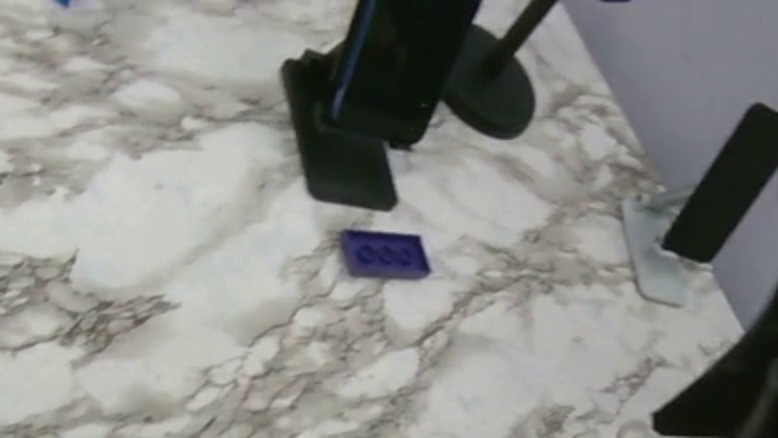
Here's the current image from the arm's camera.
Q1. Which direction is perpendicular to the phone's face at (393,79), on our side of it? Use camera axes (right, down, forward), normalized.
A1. [0.32, 0.62, -0.72]

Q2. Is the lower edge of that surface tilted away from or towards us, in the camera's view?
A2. Away

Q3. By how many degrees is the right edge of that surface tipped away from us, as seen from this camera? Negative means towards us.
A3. 22

